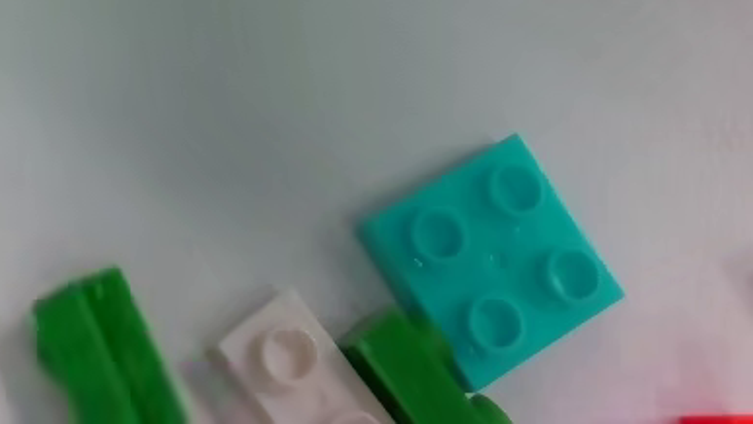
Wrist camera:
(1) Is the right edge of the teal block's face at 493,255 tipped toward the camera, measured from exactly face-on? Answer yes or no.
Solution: no
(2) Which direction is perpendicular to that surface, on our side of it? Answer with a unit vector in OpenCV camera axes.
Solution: (0.29, -0.16, -0.94)
